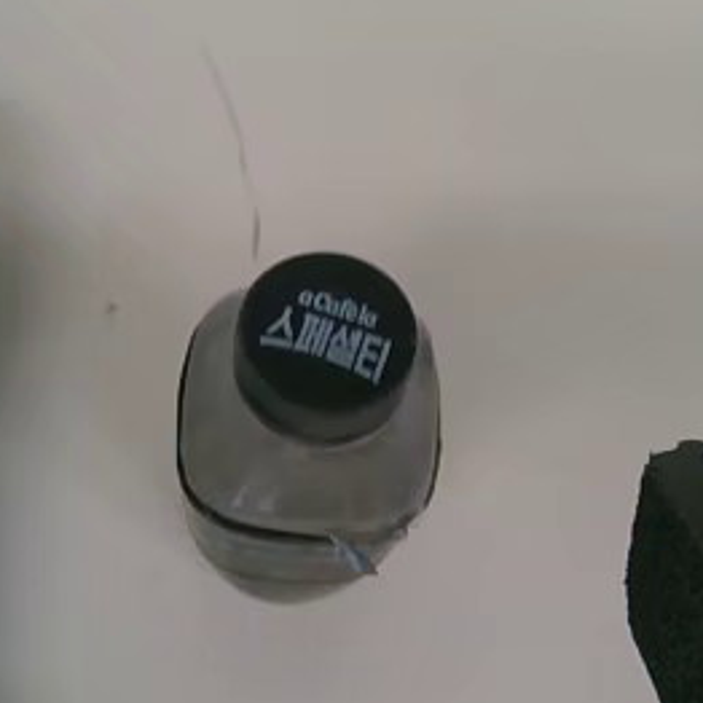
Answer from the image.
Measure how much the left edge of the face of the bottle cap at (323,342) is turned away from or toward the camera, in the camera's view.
Toward by 6°
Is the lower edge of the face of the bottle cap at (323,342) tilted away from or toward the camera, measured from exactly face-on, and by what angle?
Toward by 23°
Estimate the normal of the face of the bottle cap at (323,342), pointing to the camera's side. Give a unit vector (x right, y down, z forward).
(0.13, -0.38, -0.91)
